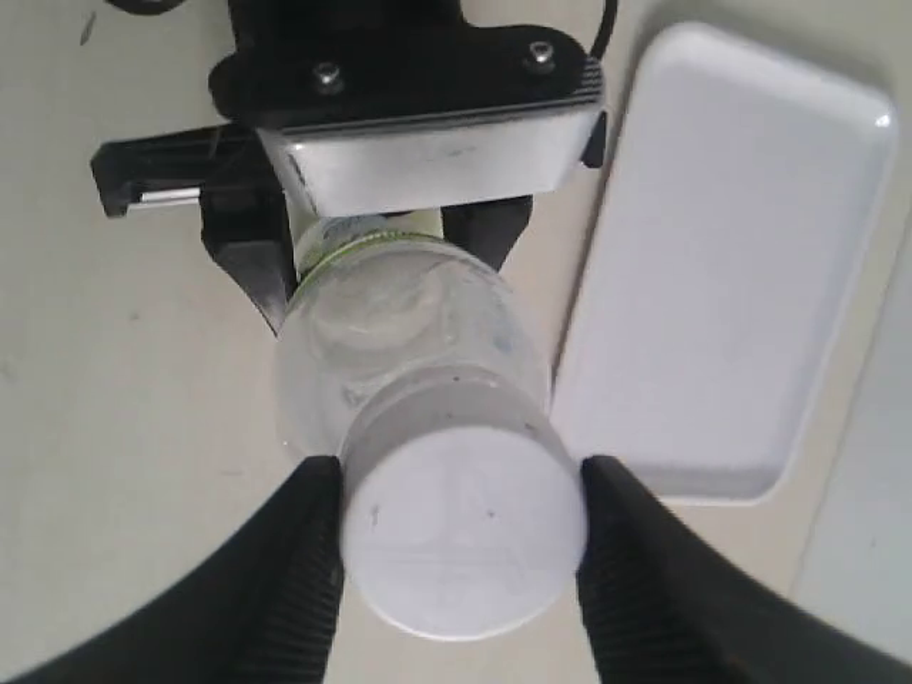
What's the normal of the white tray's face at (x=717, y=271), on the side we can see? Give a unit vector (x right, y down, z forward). (0.38, 0.28, -0.88)
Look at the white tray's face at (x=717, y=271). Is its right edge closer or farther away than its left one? Farther away
